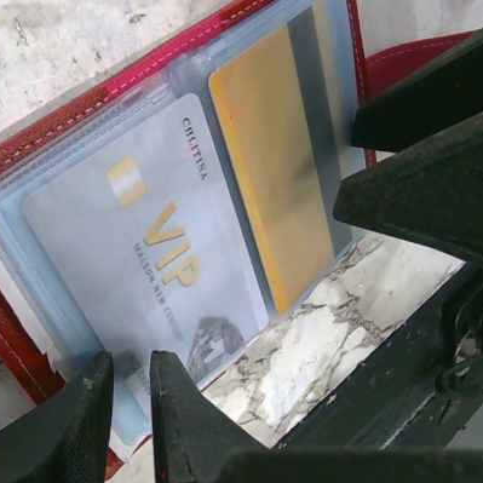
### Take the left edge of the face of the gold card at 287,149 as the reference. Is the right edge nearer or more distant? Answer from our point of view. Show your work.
Normal (right, down, forward): [0.72, 0.18, -0.67]
Result: More distant

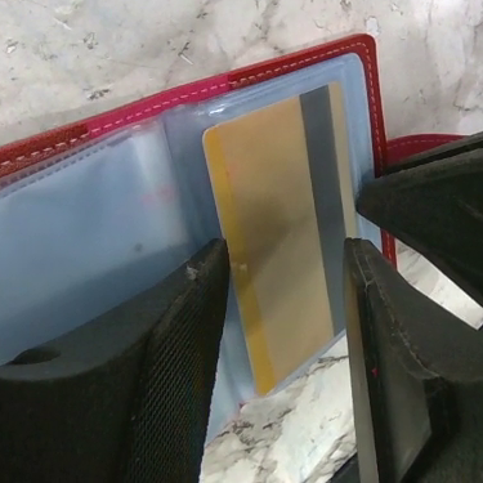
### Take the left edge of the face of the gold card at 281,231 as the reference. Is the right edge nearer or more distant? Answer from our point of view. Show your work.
Normal (right, down, forward): [0.63, 0.24, -0.74]
Result: More distant

